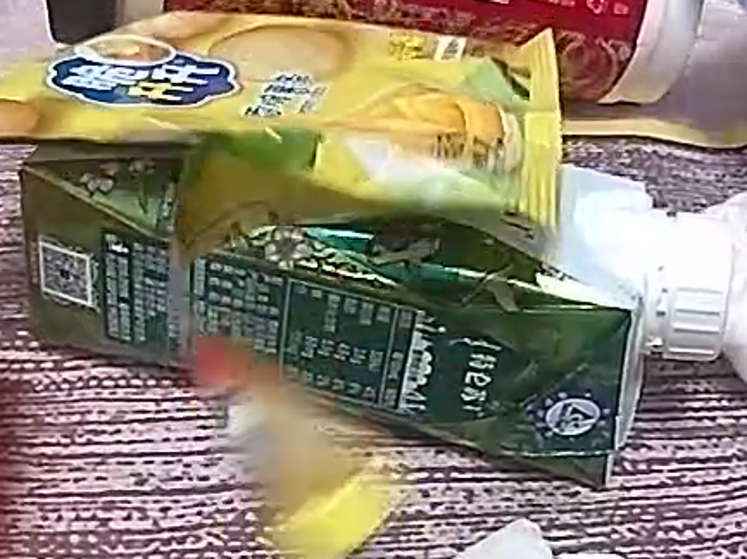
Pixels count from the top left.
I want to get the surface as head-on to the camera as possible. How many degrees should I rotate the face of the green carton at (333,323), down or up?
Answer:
Turn it up by 37 degrees
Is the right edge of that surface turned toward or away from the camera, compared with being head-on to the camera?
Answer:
Toward the camera
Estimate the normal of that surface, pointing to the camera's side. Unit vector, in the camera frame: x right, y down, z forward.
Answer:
(-0.23, 0.54, -0.81)
